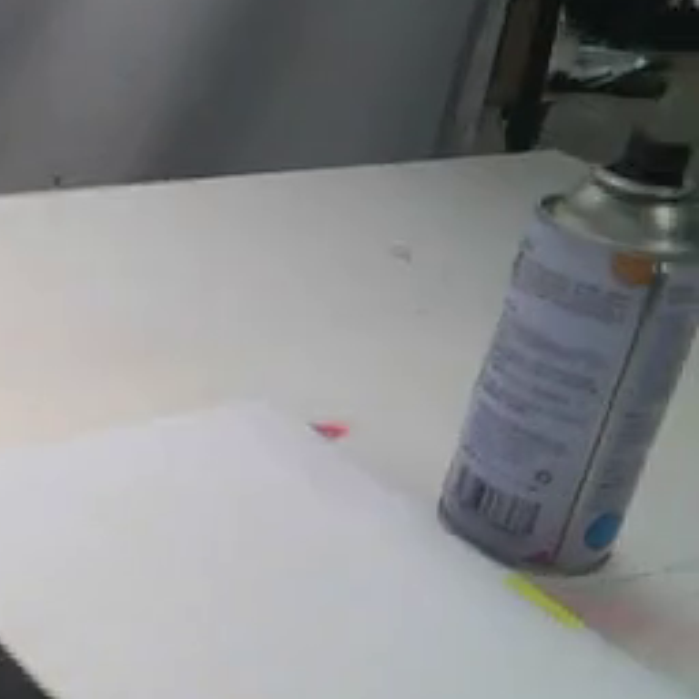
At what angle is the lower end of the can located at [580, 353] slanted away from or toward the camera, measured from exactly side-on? away from the camera by 21 degrees
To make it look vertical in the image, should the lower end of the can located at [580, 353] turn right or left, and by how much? turn it right by 16 degrees
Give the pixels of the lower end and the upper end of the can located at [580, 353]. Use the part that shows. [520, 566] and [642, 134]
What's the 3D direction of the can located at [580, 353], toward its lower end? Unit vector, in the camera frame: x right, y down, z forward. (-0.18, 0.91, 0.38)
